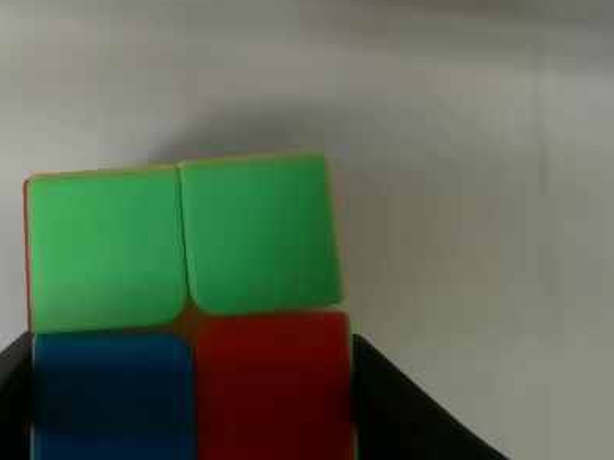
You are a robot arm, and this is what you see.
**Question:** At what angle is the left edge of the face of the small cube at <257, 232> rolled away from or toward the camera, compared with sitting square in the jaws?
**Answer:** toward by 1 deg

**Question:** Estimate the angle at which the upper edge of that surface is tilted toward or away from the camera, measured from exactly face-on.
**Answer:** away by 5 deg

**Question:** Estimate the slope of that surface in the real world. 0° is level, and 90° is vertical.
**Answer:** 7 deg

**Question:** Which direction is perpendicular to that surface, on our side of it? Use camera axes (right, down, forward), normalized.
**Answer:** x=0.22, y=-0.10, z=-0.97

